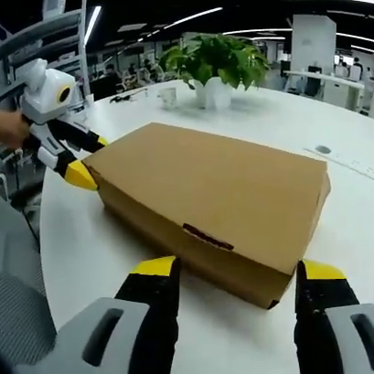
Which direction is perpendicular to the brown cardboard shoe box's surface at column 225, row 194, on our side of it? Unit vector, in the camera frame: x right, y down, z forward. [-0.22, -0.77, -0.59]
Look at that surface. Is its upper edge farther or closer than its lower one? farther
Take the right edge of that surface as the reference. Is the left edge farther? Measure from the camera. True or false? true
